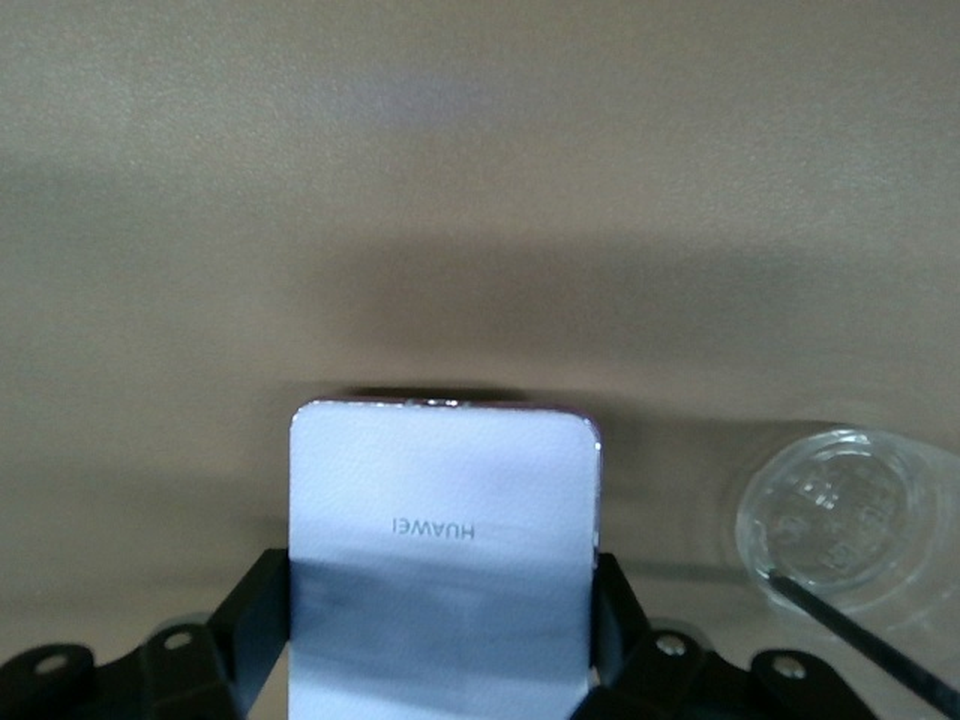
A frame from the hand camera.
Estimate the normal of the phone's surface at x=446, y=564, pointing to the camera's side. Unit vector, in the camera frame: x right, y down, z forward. [-0.09, 0.01, -1.00]
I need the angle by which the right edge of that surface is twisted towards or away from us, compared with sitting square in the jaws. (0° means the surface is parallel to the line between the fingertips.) towards us by 6°
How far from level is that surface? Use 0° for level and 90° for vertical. 16°
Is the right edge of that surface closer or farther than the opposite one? closer
